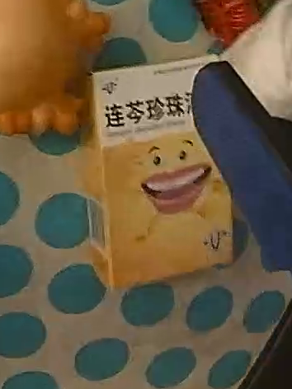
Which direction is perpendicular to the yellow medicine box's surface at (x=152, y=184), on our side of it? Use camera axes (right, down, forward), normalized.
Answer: (0.33, 0.19, -0.92)
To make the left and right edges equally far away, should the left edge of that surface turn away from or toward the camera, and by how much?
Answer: Turn it 20° away from the camera
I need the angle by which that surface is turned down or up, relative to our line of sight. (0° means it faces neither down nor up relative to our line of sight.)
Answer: 11° down
